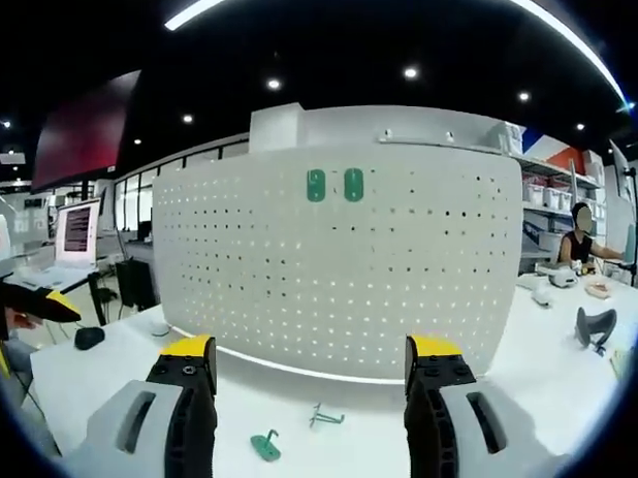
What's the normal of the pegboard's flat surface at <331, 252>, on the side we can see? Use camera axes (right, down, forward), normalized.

[-0.25, 0.10, -0.96]

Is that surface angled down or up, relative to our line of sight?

down

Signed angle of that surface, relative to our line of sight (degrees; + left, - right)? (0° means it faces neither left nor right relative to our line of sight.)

11

